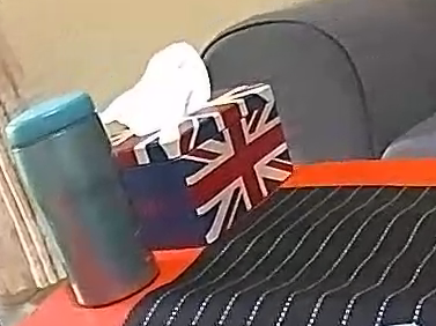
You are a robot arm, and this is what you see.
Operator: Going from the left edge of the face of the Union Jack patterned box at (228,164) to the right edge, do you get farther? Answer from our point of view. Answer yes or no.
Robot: yes
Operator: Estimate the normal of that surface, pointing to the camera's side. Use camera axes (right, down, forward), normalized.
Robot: (0.83, -0.10, -0.55)
